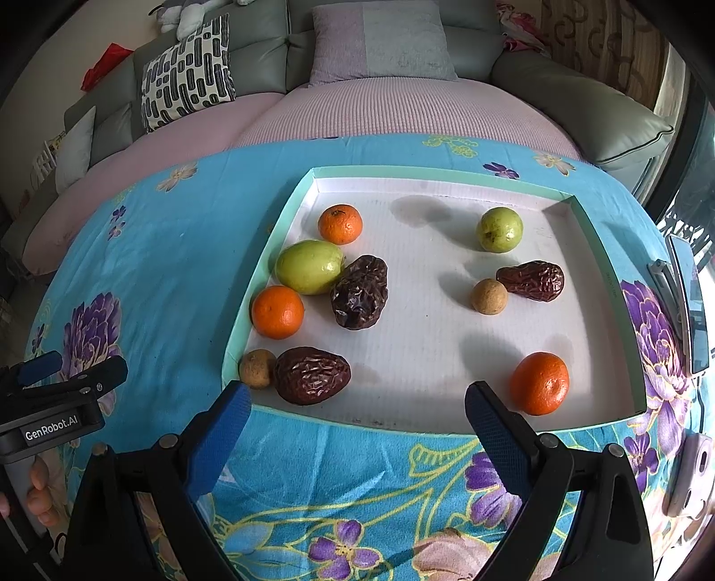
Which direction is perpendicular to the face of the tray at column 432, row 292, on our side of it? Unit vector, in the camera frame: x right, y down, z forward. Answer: [-0.09, -0.56, -0.82]
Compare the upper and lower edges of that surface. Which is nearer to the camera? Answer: Lower
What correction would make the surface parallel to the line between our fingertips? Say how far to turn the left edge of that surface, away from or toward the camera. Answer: Turn it toward the camera by 6 degrees
